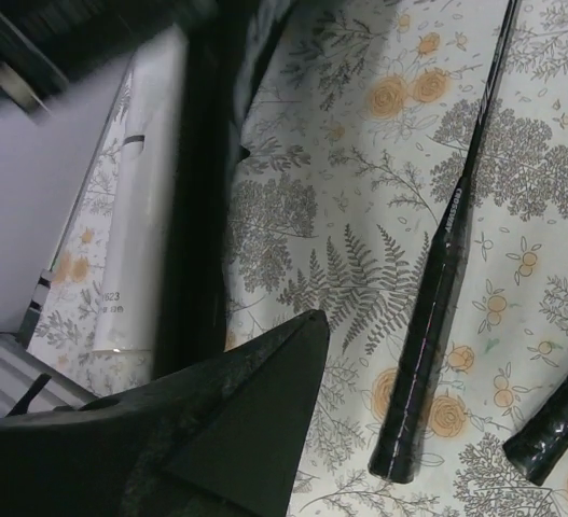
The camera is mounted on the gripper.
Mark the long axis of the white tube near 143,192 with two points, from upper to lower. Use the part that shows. 163,25 and 124,352
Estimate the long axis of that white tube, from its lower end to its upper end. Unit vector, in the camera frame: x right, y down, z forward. x=0.04, y=-0.97, z=0.23
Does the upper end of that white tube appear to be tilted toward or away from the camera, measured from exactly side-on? away
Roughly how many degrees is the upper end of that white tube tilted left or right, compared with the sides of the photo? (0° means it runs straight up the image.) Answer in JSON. {"direction": "right", "degrees": 7}
